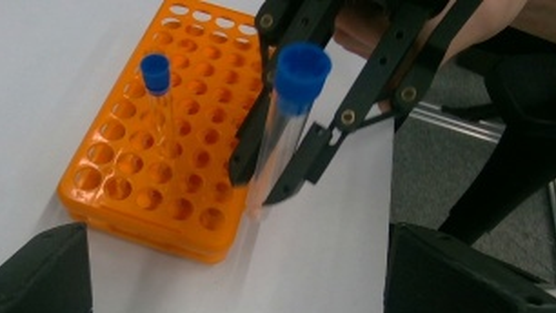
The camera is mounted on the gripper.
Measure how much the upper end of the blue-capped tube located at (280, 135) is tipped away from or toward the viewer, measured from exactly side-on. toward by 57°
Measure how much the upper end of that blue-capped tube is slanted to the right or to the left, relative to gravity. left by 3°
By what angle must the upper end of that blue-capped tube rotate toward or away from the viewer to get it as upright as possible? turn it away from the viewer by 6°
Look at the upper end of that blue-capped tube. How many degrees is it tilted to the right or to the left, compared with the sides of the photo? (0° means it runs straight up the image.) right by 19°
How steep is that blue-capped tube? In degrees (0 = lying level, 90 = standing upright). 83°
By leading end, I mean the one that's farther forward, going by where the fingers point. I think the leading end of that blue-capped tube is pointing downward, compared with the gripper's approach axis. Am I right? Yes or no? yes
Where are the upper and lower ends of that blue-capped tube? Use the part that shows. (312, 44) and (252, 218)
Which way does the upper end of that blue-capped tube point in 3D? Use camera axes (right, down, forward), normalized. [0.18, -0.53, -0.83]
